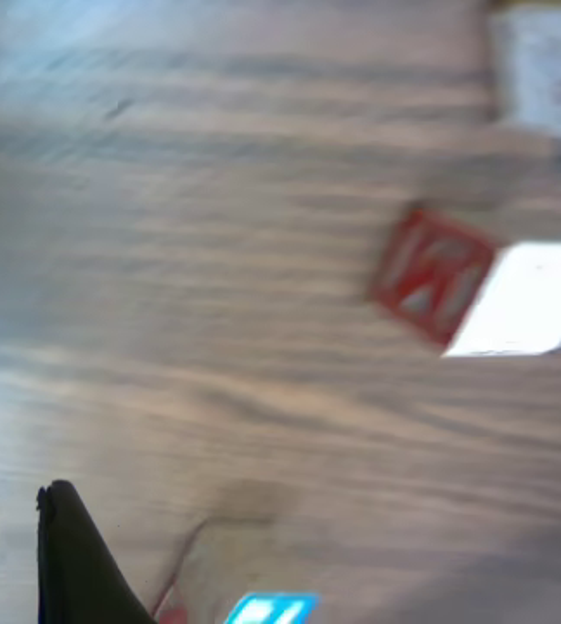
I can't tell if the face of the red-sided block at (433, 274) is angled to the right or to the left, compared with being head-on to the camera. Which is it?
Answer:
to the left
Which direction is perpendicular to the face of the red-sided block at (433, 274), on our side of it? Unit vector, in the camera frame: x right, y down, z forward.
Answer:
[-0.80, -0.01, -0.59]
